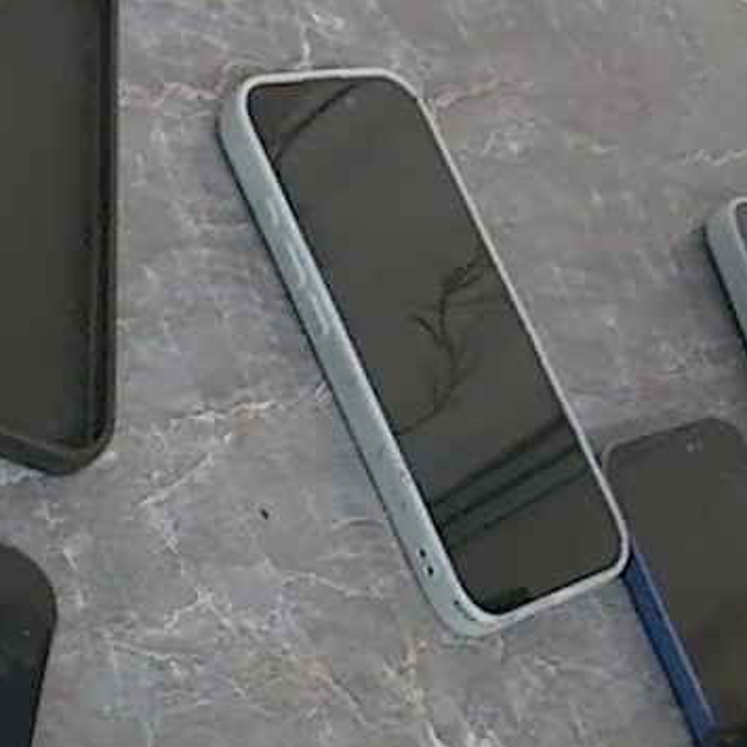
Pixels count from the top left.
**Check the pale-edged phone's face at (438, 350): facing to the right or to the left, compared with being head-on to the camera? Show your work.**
Normal (right, down, forward): (0.63, -0.46, -0.62)
Result: Right

